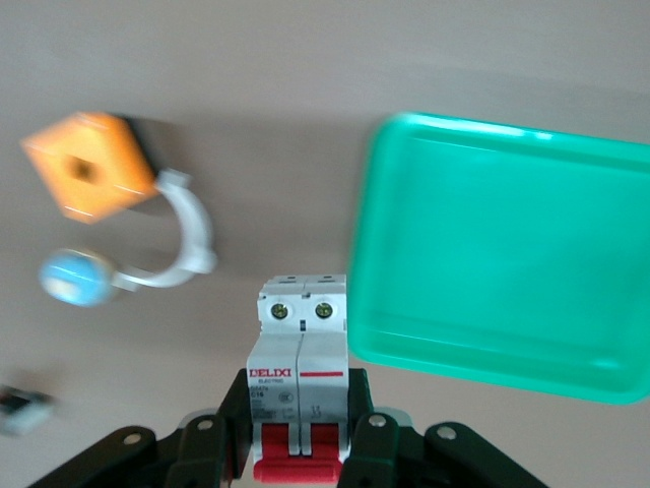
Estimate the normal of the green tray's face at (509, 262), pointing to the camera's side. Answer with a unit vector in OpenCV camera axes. x=-0.11, y=0.31, z=-0.94
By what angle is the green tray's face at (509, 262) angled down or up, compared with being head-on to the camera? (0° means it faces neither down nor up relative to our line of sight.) 22° down.
